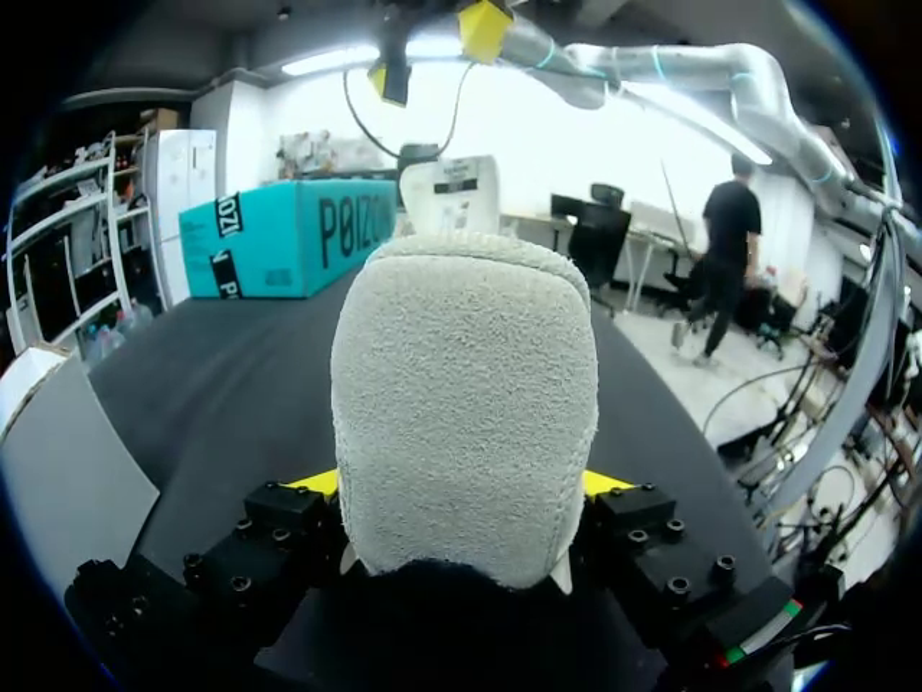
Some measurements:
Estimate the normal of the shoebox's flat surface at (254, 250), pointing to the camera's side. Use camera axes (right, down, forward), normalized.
x=-0.08, y=0.49, z=-0.87
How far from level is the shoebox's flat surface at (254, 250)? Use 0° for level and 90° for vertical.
89 deg
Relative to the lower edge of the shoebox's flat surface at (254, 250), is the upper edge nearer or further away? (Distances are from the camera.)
nearer
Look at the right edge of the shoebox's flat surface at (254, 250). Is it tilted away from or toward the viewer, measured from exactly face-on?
toward
